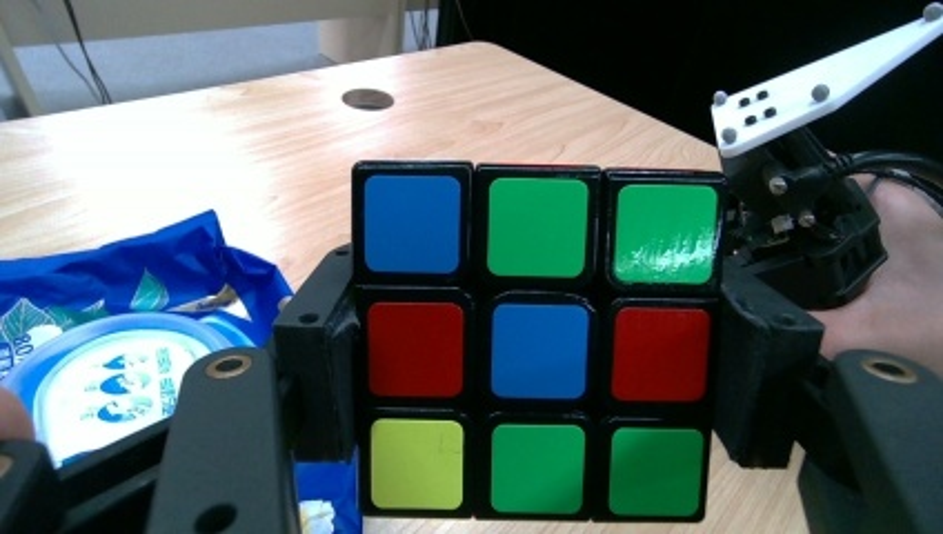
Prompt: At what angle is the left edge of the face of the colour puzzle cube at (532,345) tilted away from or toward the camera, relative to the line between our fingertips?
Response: 3 degrees away

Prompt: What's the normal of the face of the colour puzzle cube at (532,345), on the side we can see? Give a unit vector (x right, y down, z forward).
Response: (-0.05, 0.04, -1.00)

